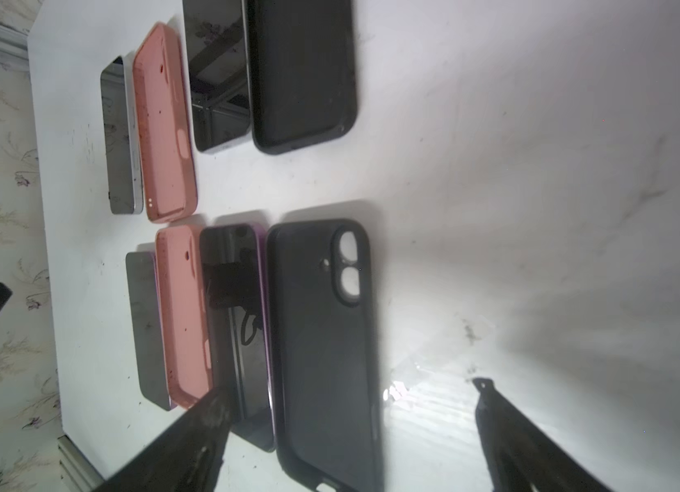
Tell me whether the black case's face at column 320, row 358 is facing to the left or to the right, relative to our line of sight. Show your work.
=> Normal (right, down, forward): (-0.56, 0.07, -0.83)
Result: to the left
